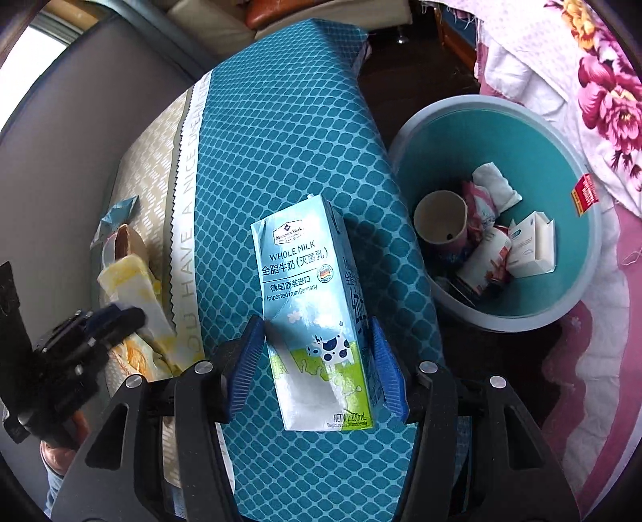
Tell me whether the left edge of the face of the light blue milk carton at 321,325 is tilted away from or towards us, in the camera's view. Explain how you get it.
Normal (right, down, forward): [-0.37, -0.20, -0.91]
Result: away
